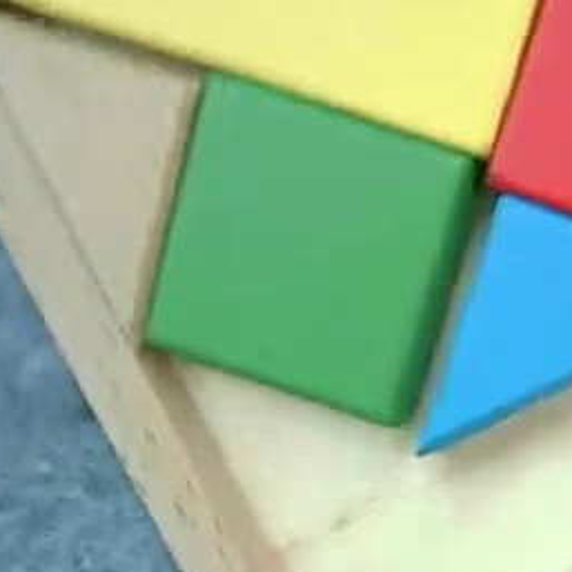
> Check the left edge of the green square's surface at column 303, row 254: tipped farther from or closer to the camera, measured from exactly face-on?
Farther
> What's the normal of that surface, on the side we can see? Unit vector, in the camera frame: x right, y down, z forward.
(-0.43, -0.04, -0.90)
